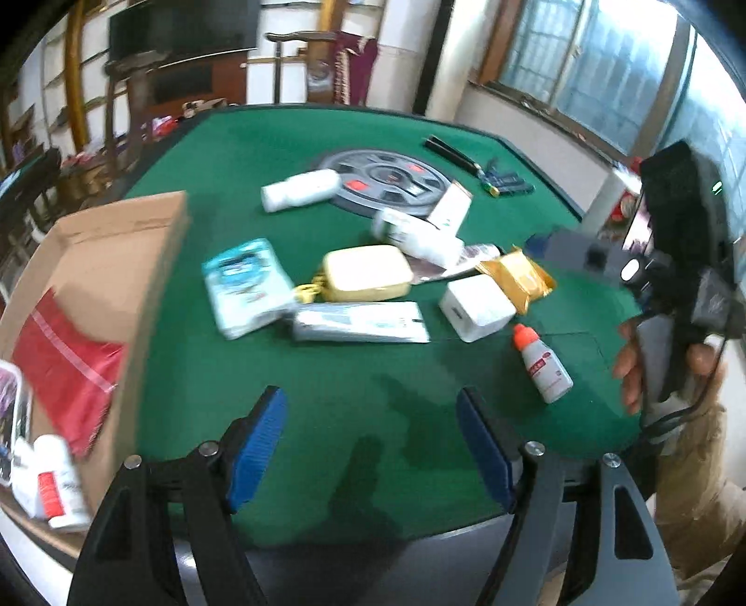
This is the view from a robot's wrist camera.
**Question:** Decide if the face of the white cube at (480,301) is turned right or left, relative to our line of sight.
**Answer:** Right

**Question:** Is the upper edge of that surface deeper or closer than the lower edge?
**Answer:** Deeper

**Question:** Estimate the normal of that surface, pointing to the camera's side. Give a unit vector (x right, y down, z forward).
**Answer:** [0.19, -0.61, -0.77]

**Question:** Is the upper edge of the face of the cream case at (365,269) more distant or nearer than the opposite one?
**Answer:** More distant

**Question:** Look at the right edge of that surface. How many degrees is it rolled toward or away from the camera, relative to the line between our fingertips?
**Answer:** Away by 8 degrees

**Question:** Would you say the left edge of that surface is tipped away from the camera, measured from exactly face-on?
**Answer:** No

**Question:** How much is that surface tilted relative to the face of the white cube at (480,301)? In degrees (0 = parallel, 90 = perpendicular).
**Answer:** 4 degrees

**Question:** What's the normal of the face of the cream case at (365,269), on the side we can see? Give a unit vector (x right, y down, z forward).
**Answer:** [0.15, -0.57, -0.81]

